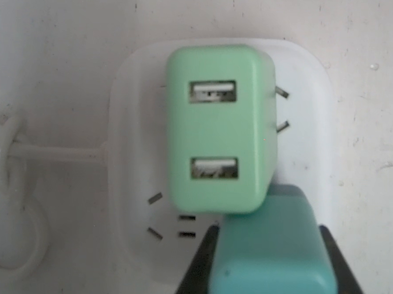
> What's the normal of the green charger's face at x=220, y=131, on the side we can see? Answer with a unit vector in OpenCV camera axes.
x=-0.32, y=0.23, z=-0.92
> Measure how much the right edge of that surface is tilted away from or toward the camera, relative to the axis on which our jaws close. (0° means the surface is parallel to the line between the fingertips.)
6° toward
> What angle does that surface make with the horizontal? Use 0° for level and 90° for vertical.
3°
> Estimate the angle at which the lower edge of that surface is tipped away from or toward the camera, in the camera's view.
11° away
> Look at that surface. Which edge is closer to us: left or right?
right
